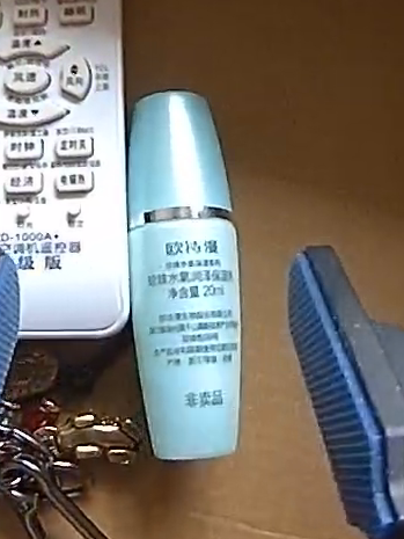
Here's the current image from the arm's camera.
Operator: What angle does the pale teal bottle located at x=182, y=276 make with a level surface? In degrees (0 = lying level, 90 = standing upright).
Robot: 8 degrees.
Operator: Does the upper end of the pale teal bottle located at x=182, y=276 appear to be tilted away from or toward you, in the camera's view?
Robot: Away.
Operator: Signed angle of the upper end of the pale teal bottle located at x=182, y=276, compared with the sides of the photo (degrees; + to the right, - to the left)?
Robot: -3
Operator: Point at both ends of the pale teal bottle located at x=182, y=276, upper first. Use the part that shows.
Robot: x=172, y=92 and x=193, y=459
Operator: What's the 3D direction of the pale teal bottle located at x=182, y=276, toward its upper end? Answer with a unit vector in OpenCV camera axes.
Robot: x=-0.07, y=-0.99, z=0.15
